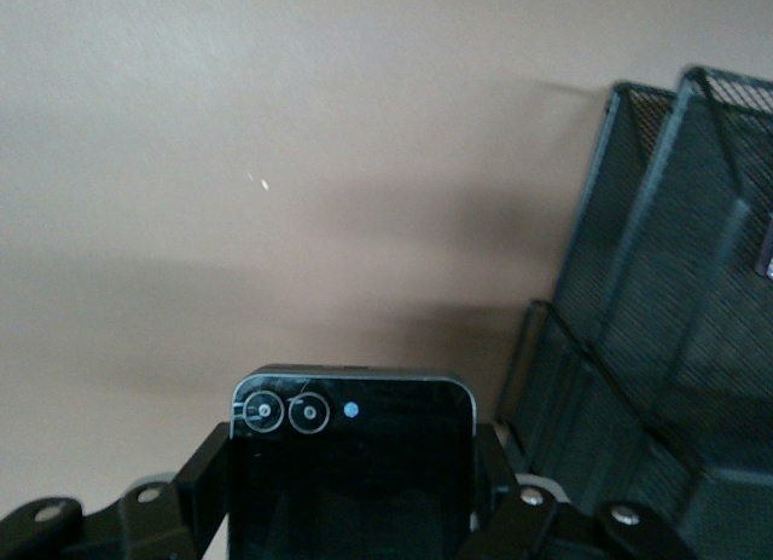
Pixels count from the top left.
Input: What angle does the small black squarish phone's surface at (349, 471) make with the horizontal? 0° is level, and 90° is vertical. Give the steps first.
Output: Normal (right, down, forward): x=-0.01, y=0.03, z=-1.00
Up: x=0.03, y=0.31, z=-0.95
Result: 16°
